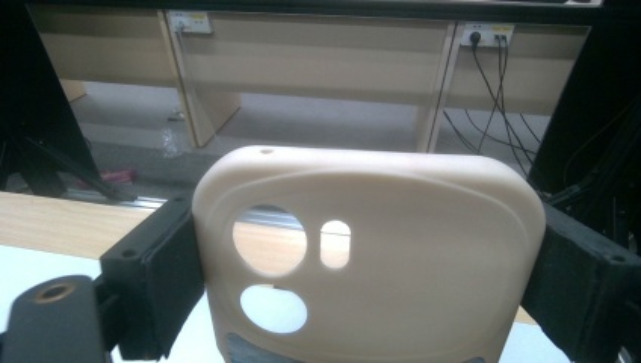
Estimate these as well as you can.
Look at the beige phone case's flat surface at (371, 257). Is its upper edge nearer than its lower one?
Yes.
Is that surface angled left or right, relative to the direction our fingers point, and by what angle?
7 degrees left.
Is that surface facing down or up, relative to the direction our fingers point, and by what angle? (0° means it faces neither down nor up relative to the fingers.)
1 degree down.
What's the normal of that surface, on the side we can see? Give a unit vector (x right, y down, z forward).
x=-0.11, y=0.31, z=-0.94
